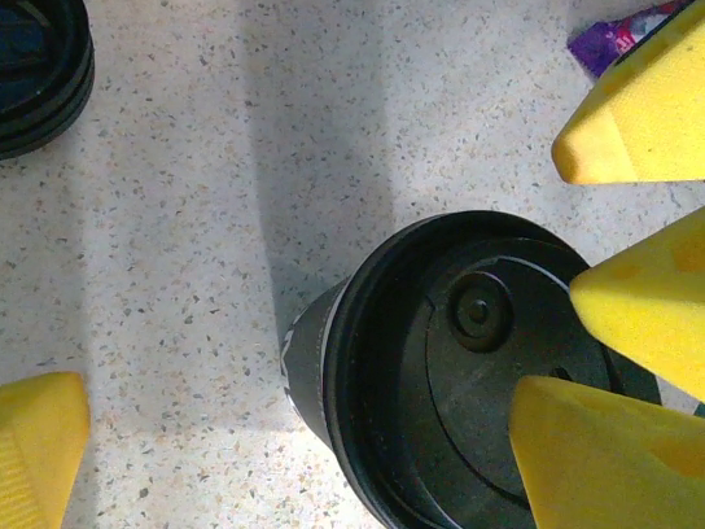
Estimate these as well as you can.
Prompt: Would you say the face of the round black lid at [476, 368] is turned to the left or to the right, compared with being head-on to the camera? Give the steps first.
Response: Normal (right, down, forward): [0.35, 0.04, -0.93]
Result: Right

